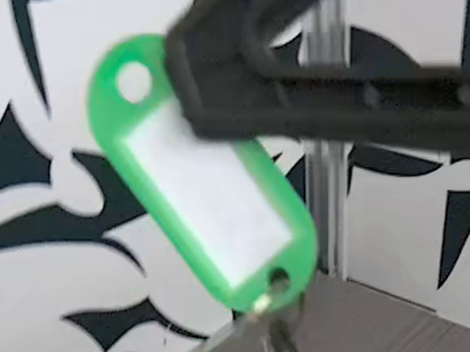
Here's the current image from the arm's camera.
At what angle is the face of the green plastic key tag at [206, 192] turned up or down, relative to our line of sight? 2 deg up
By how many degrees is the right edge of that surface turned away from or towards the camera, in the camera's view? 12 deg towards the camera
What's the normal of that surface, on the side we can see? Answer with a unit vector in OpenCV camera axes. [-0.17, -0.06, -0.98]
